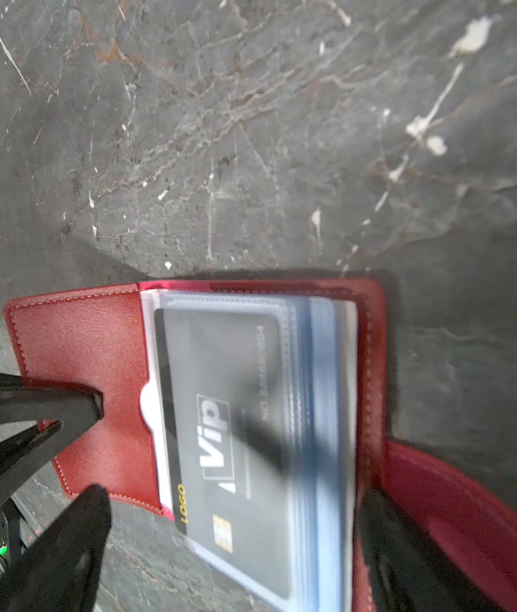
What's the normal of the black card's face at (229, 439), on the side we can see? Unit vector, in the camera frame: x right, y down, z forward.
x=-0.55, y=0.17, z=-0.82
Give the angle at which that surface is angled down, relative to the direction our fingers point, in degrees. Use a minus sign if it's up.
-15
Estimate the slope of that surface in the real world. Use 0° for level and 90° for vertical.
2 degrees.
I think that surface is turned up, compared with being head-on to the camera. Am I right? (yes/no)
No.
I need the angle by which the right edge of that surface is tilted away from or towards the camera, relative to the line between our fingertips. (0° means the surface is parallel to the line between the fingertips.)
38 degrees towards the camera.
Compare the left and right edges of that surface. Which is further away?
The left edge.
